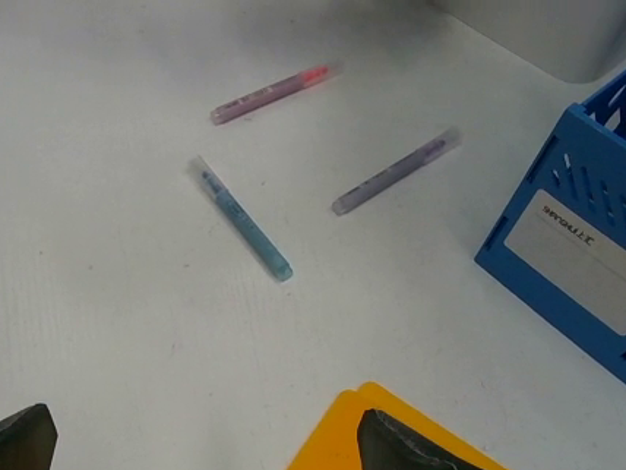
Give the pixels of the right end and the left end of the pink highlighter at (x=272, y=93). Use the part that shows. (x=336, y=66) and (x=211, y=118)
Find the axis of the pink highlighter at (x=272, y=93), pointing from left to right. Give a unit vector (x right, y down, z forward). (0.81, -0.39, 0.43)
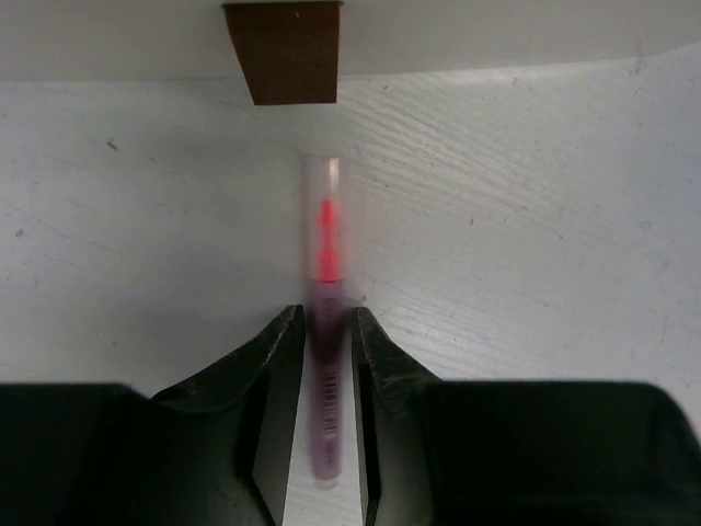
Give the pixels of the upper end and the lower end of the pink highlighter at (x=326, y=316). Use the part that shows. (x=325, y=158) and (x=328, y=488)
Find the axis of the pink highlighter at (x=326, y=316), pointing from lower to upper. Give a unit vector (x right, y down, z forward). (0.00, -0.98, -0.20)
